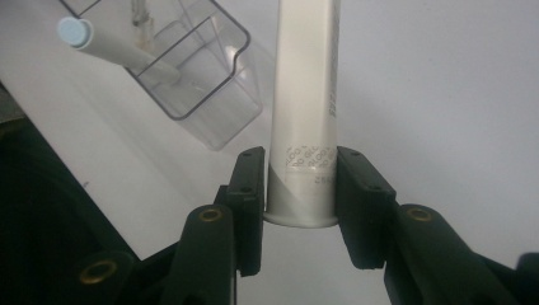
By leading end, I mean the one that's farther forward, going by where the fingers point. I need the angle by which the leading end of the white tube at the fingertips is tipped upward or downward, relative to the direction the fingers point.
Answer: 70° up.
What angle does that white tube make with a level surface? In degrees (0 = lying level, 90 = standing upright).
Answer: 9°.
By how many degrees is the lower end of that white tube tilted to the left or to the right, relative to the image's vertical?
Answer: 3° left.
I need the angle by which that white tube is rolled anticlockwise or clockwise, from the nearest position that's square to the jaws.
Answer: 3° clockwise.
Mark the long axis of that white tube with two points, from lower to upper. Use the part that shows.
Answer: [299, 227] and [311, 0]
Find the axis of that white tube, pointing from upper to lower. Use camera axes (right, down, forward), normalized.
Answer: [-0.06, 1.00, -0.04]
